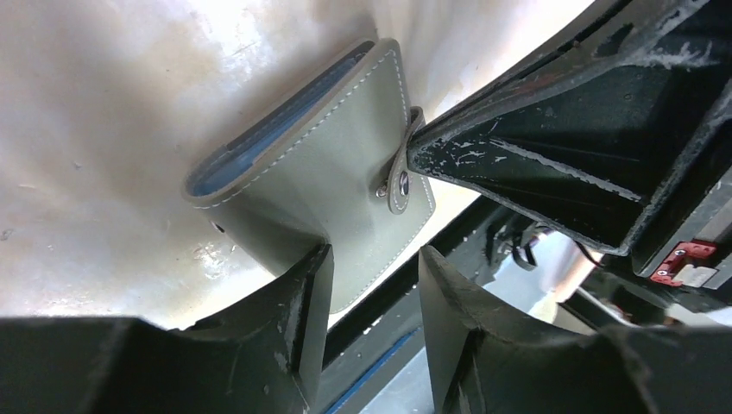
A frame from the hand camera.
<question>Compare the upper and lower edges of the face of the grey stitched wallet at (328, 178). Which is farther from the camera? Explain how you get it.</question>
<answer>Normal (right, down, forward): [0.66, 0.50, -0.56]
Result: lower</answer>
